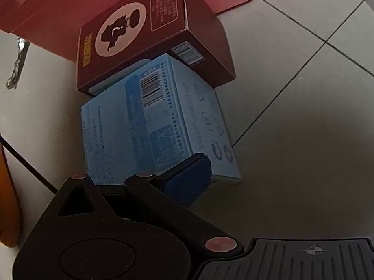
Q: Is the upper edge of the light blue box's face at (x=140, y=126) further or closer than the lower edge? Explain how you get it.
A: Normal (right, down, forward): (-0.51, -0.19, -0.84)
Result: Further.
